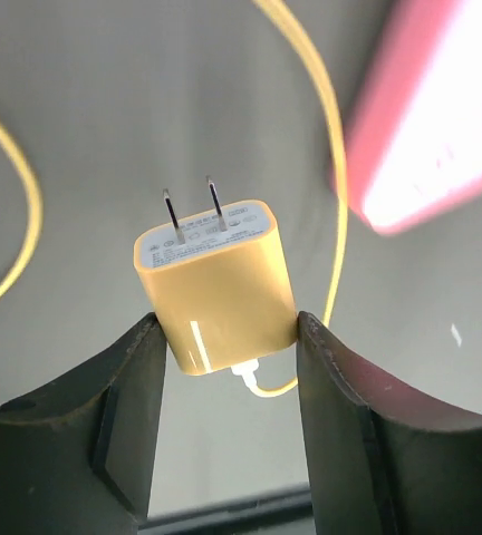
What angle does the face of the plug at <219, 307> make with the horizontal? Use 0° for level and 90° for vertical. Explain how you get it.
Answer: Normal (right, down, forward): [0.16, 0.51, -0.85]
Up: [0.25, 0.44, -0.86]
Result: 7°
